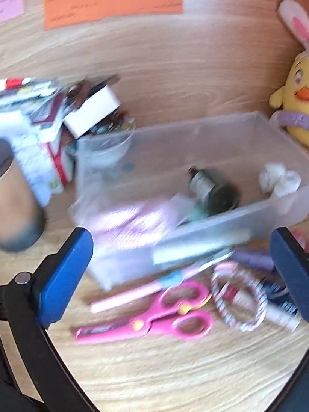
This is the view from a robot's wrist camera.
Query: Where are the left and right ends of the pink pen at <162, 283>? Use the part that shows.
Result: <90, 309> and <231, 250>
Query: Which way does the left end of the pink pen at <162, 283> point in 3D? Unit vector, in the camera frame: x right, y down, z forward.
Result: x=-0.92, y=0.39, z=-0.06
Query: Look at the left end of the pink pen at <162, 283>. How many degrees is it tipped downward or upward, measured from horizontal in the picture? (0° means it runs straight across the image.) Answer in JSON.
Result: {"direction": "down", "degrees": 23}
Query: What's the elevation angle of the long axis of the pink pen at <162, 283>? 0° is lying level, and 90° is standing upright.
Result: 8 deg.
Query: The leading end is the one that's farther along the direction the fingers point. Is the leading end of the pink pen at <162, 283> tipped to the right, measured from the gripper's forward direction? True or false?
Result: True.
